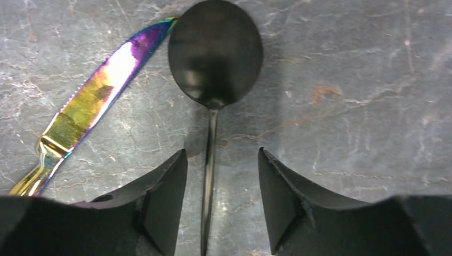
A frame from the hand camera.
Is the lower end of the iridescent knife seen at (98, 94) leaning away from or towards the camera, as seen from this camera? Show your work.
Ends: lower (12, 195); upper (170, 11)
Axis, upper to lower (right, down, forward): [-0.72, 0.64, 0.25]
Result: away
